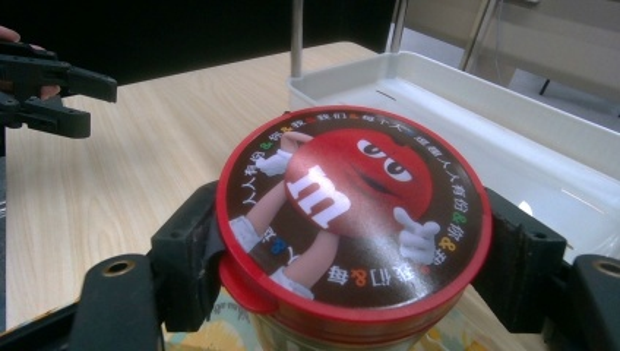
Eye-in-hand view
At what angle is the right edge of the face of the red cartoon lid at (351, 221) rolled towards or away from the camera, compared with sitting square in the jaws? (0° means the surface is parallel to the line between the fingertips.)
away by 2°
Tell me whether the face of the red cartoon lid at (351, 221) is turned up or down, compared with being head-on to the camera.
up
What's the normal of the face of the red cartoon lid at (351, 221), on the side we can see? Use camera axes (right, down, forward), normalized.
(0.04, -0.67, -0.74)
